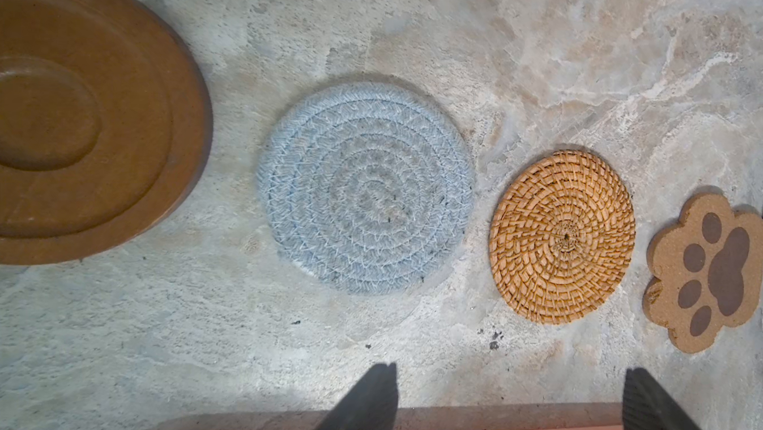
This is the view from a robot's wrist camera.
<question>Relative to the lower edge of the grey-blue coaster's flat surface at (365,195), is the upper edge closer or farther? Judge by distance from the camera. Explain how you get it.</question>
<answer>Normal (right, down, forward): [0.05, 0.23, -0.97]
Result: closer</answer>
